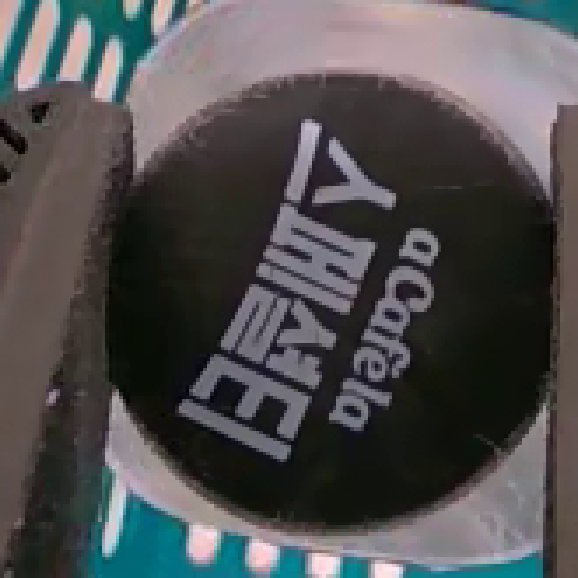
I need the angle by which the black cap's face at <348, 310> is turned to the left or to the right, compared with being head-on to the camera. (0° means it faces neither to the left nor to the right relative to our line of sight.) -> left by 7°
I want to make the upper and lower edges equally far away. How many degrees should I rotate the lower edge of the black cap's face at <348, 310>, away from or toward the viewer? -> turn it toward the viewer by 7°
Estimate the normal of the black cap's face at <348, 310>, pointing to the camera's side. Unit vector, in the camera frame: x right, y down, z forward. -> x=-0.16, y=0.10, z=-0.98
